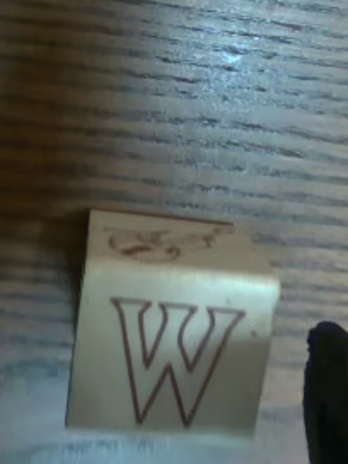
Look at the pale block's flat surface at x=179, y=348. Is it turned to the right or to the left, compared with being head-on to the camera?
Right.

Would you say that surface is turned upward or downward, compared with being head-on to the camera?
Down.

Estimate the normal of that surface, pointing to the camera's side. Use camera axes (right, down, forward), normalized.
x=0.13, y=0.27, z=-0.95

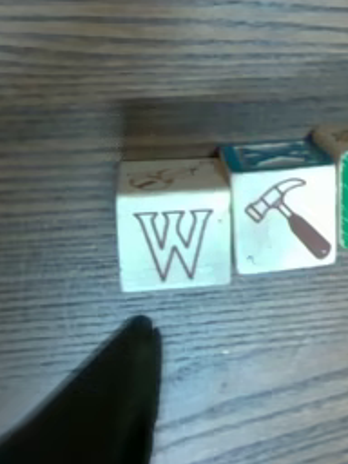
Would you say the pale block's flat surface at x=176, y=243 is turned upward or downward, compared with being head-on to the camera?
Down.

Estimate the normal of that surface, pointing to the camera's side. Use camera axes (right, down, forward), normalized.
x=0.04, y=0.39, z=-0.92

